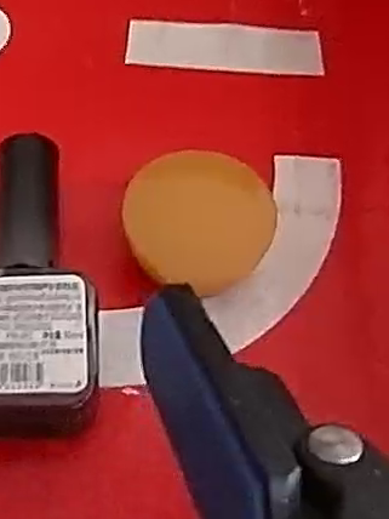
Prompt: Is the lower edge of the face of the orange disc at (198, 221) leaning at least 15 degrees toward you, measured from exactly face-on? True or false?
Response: True

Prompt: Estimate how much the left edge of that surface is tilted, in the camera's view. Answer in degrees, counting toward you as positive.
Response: 5

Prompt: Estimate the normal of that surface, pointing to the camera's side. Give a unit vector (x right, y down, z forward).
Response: [0.07, -0.48, -0.87]

